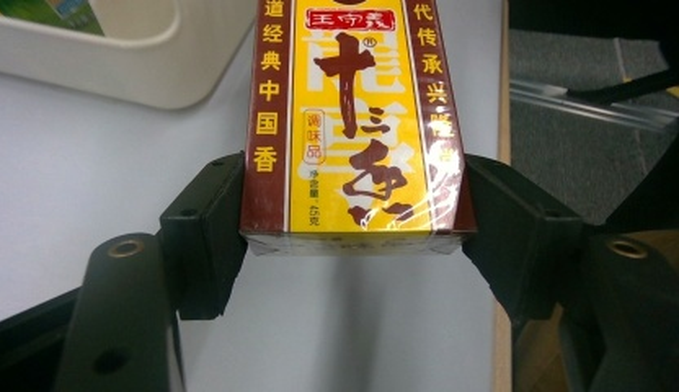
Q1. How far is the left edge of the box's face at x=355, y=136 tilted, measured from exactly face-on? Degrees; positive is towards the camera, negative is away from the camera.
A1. 6

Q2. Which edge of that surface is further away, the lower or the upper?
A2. the upper edge

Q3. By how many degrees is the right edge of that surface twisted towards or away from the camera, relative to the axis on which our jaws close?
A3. 2 deg away from the camera

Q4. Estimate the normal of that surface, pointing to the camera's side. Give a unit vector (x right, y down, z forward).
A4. (0.06, -0.36, -0.93)

